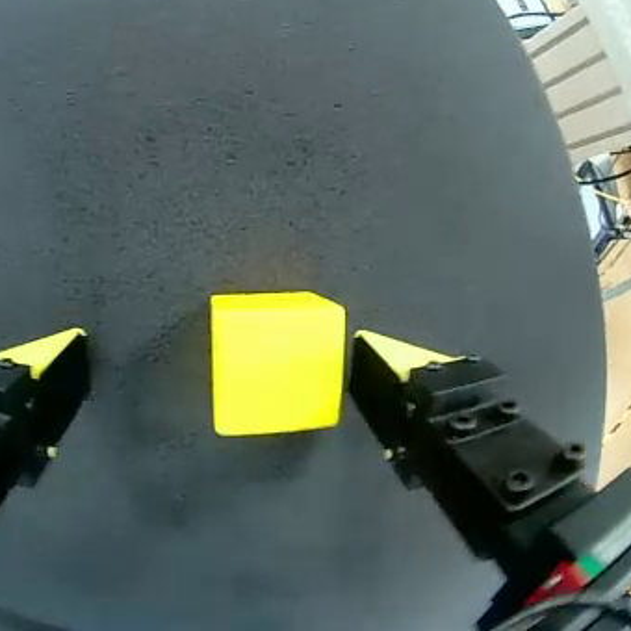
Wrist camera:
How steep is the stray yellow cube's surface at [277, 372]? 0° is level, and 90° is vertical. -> 1 degree
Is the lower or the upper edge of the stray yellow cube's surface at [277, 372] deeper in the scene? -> Lower
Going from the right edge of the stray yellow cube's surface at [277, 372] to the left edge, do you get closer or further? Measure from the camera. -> Closer
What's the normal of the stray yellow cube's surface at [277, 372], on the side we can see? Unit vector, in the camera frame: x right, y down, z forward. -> x=0.27, y=0.15, z=-0.95
